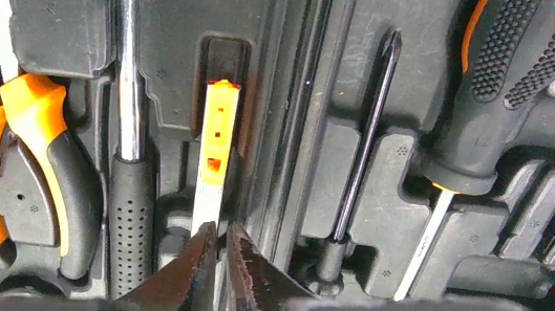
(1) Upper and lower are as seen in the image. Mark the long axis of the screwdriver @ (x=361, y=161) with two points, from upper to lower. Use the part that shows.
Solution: (x=399, y=31) and (x=325, y=281)
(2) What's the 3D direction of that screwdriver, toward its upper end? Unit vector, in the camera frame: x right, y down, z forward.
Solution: x=0.17, y=-0.90, z=-0.39
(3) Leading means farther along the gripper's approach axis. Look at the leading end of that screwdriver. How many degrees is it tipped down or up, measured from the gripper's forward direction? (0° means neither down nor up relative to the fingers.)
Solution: Up by 68 degrees
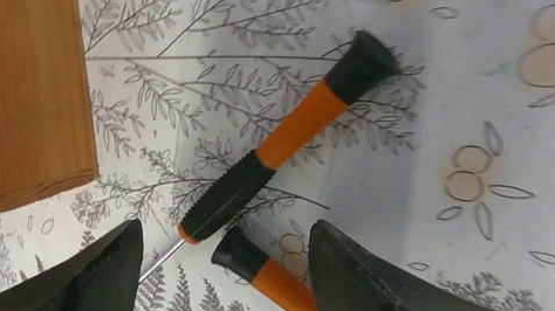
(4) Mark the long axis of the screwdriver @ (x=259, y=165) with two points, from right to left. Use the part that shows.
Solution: (x=384, y=45) and (x=138, y=281)
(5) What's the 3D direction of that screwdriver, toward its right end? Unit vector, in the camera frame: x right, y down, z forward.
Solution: x=0.65, y=-0.62, z=-0.44
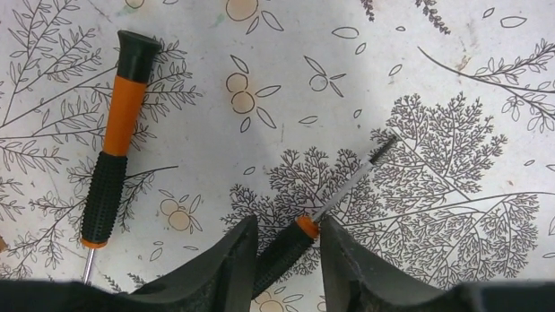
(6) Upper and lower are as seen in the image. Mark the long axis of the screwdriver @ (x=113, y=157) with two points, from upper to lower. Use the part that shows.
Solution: (x=142, y=35) and (x=84, y=282)
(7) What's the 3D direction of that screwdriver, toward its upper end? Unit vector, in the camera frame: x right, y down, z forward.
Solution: x=0.34, y=-0.91, z=-0.22
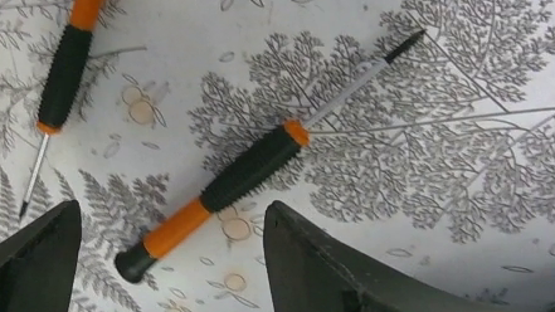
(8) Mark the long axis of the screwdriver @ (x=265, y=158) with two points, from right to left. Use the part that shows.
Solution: (x=424, y=30) and (x=120, y=274)
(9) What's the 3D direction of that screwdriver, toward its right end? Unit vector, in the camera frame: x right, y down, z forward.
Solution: x=0.77, y=-0.62, z=-0.16
